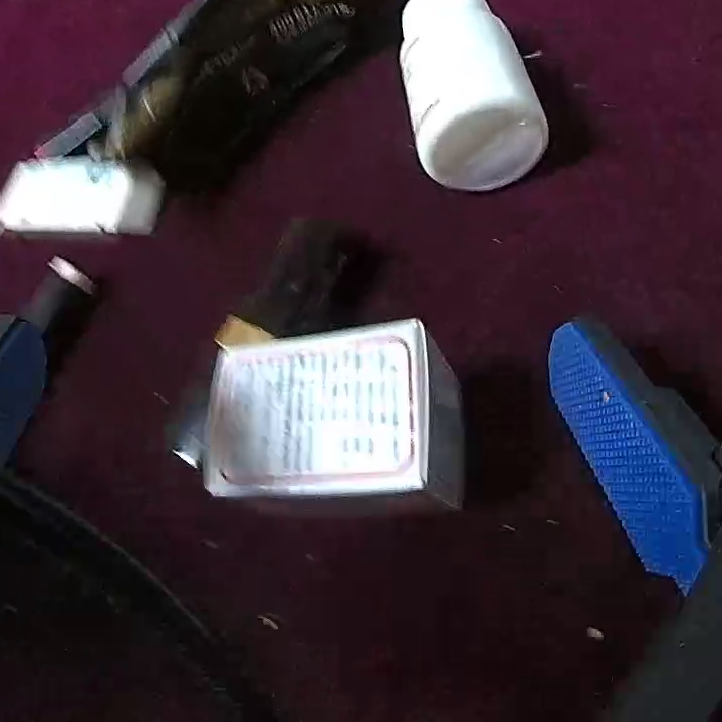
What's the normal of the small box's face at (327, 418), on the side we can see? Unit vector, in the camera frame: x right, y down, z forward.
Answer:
[-0.35, -0.34, -0.87]
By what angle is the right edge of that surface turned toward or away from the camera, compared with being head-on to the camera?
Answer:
24 degrees toward
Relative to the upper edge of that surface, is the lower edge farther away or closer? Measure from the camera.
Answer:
closer
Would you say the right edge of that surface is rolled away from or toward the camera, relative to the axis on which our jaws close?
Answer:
toward
